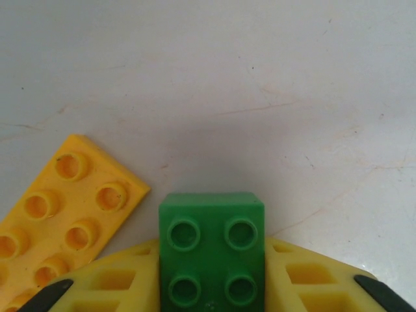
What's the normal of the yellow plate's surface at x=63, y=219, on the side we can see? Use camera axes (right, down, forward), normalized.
[0.09, 0.02, -1.00]
